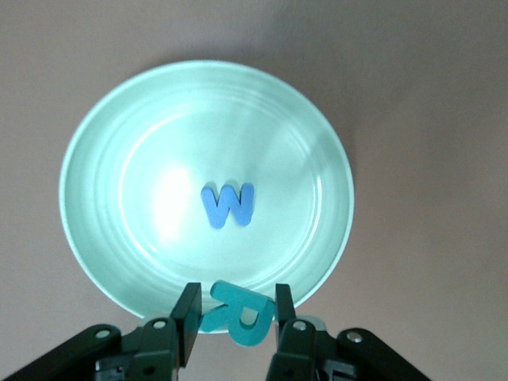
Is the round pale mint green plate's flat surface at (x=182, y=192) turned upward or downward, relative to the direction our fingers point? downward
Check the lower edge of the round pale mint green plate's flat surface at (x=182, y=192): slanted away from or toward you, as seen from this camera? away from me
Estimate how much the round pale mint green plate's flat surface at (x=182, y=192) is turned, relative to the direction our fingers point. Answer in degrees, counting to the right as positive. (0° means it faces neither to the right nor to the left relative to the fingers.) 3
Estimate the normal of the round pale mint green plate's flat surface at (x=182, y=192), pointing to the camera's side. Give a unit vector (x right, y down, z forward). x=0.05, y=0.32, z=-0.95
